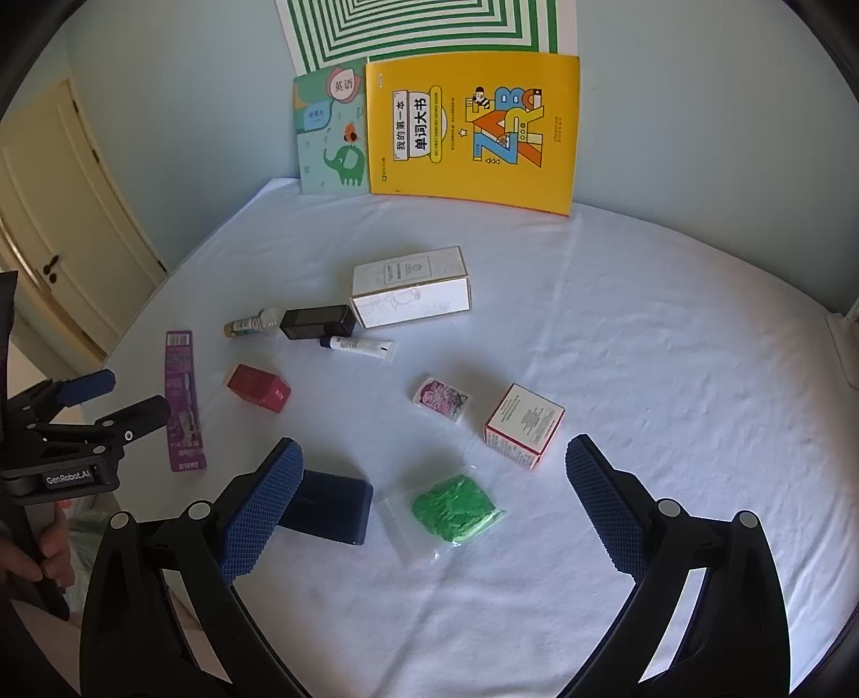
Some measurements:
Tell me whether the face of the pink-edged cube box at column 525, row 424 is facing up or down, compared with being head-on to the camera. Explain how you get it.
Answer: Normal (right, down, forward): x=-0.16, y=-0.57, z=-0.81
Result: Up.
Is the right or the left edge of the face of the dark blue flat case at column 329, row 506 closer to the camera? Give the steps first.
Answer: Normal (right, down, forward): x=-0.13, y=-0.58, z=-0.80
Result: Right.
